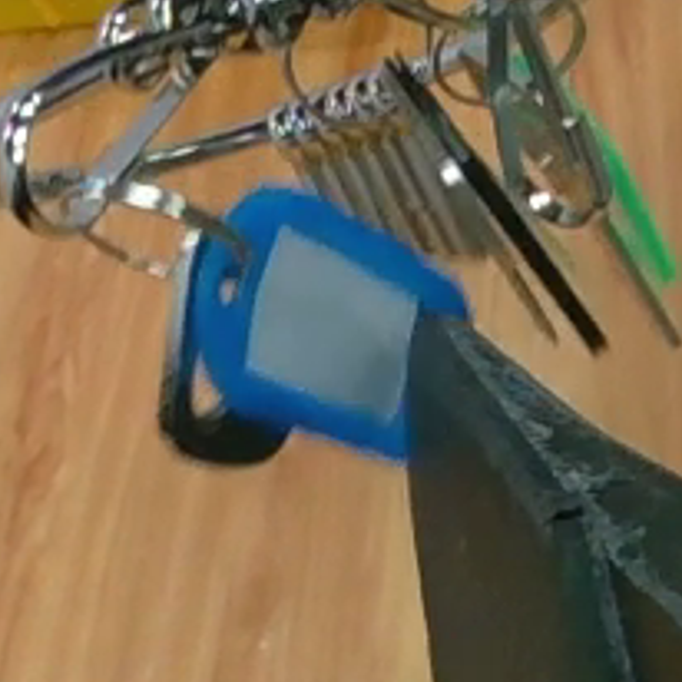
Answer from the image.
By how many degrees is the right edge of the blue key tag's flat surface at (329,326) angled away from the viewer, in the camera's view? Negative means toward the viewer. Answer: 39
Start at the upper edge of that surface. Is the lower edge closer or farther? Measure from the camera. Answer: Farther
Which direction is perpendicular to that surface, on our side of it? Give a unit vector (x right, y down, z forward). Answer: [0.63, 0.18, -0.76]
